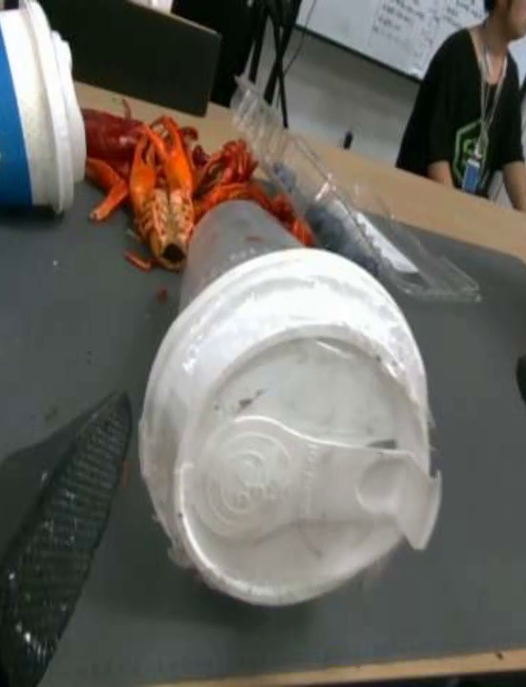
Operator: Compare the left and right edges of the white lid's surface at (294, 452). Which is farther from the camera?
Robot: Right.
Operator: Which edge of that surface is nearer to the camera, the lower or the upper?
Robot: Upper.
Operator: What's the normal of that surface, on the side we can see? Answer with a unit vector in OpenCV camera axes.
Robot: [0.13, 0.38, -0.91]
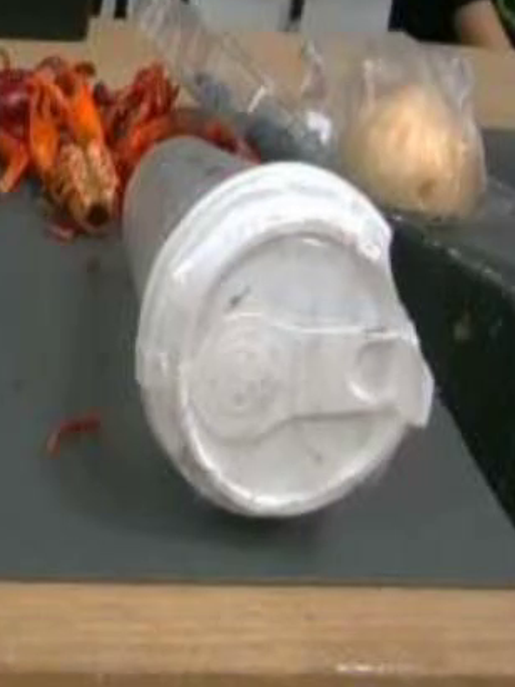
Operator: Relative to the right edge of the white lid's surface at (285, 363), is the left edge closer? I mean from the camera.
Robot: Yes.
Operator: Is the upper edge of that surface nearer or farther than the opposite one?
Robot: Nearer.
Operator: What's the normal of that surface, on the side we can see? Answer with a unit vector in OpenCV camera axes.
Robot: [0.26, 0.32, -0.91]
